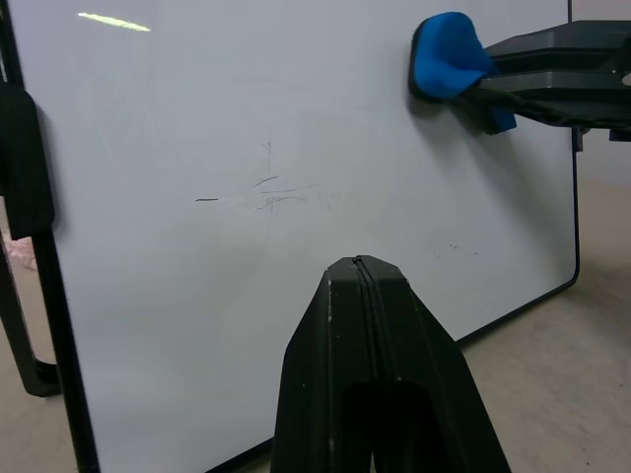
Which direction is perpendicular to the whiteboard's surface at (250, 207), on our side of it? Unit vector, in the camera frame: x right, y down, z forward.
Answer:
[0.51, 0.02, -0.86]
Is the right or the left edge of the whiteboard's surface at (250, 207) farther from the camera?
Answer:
right
